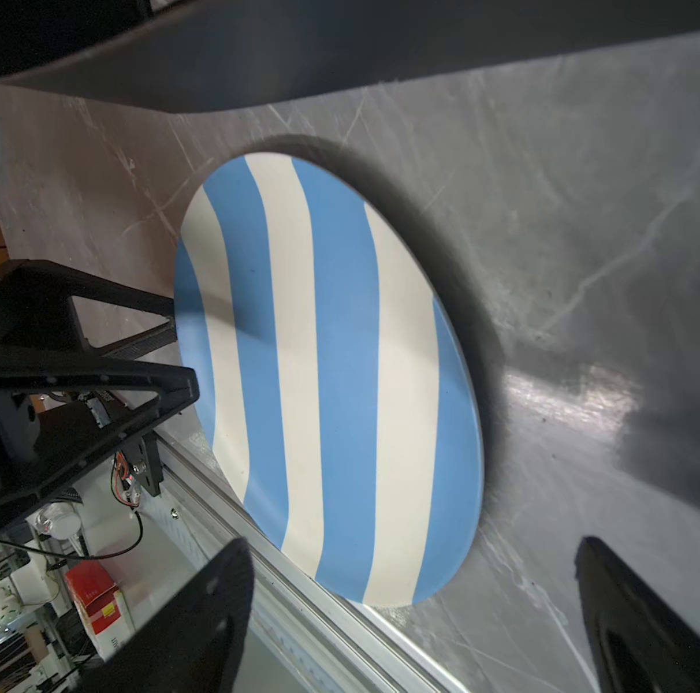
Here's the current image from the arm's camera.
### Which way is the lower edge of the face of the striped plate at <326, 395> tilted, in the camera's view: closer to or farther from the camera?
Farther from the camera.

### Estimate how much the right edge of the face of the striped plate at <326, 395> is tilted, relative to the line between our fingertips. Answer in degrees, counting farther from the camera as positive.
-36

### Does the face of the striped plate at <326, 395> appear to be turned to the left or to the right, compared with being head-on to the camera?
To the left.

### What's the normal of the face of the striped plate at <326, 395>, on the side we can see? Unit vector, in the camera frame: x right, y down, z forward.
(-0.69, 0.29, -0.66)

